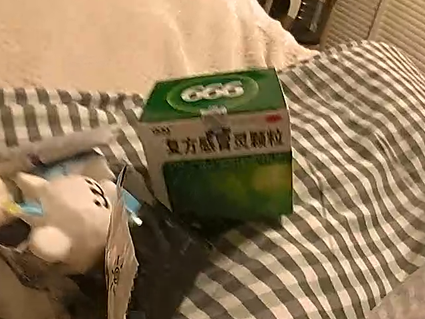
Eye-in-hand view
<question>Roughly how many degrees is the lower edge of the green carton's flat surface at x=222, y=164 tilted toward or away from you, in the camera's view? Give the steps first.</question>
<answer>Normal (right, down, forward): x=-0.03, y=0.46, z=-0.89
Result: 28° away from me</answer>
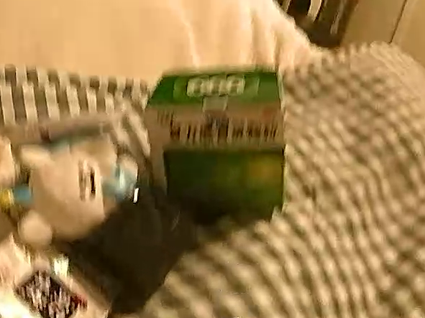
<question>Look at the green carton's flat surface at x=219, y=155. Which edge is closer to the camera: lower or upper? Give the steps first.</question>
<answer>Normal (right, down, forward): x=-0.08, y=0.42, z=-0.90
Result: the upper edge</answer>
